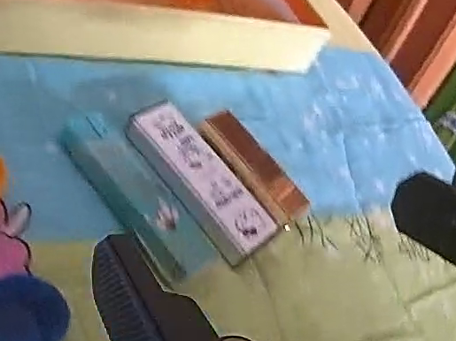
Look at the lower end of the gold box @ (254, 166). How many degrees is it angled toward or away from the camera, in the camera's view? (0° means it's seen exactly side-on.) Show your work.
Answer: Ends: lower (298, 219); upper (208, 115)
Axis, upper to lower (right, down, forward): x=0.66, y=0.73, z=-0.19
Result: 10° toward.
